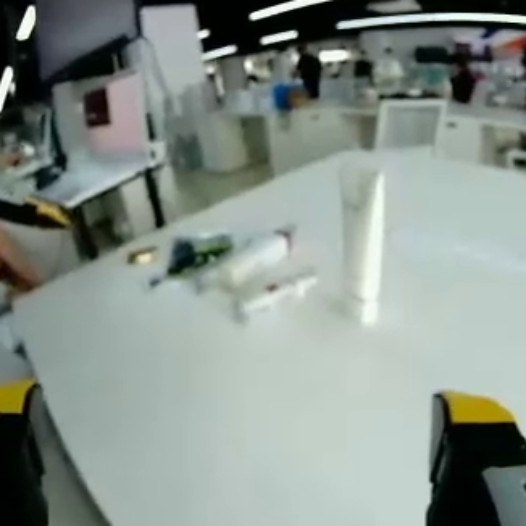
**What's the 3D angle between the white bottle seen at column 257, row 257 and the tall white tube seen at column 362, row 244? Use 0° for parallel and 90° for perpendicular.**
89 degrees.

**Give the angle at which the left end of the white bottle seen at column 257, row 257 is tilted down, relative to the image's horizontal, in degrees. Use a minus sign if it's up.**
30

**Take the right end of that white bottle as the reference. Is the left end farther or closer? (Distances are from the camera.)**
Closer.

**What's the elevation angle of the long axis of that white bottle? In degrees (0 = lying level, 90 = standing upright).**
1 degree.

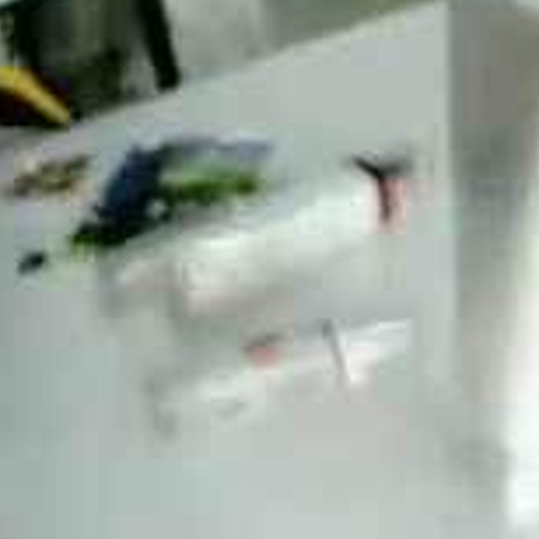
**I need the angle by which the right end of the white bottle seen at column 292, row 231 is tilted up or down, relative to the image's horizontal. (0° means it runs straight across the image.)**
Up by 24 degrees.

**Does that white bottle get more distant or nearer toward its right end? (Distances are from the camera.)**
More distant.

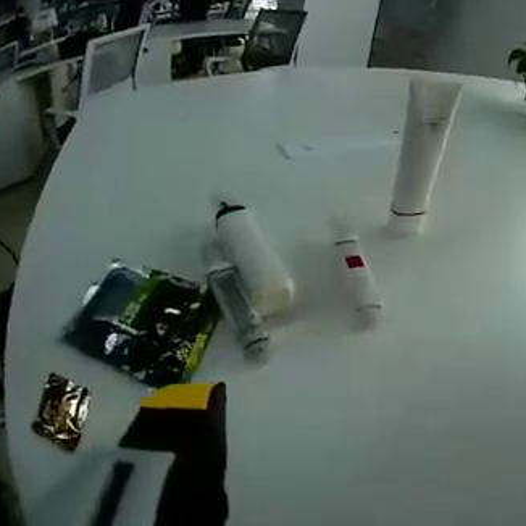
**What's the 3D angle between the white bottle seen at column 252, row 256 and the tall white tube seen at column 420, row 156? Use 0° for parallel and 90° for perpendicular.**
85 degrees.

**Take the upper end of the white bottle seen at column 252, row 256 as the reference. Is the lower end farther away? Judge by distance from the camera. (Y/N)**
N

